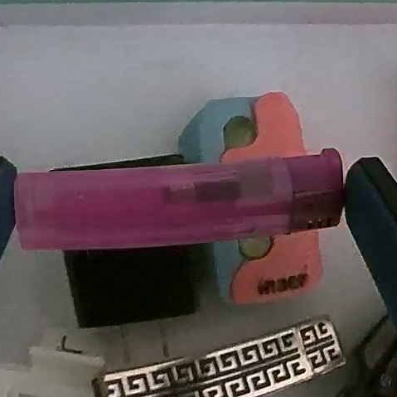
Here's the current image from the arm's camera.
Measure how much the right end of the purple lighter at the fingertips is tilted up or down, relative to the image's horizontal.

Up by 5 degrees

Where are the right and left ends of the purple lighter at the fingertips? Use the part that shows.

<345, 186> and <15, 215>

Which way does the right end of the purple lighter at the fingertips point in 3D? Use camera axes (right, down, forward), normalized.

(1.00, -0.10, 0.02)

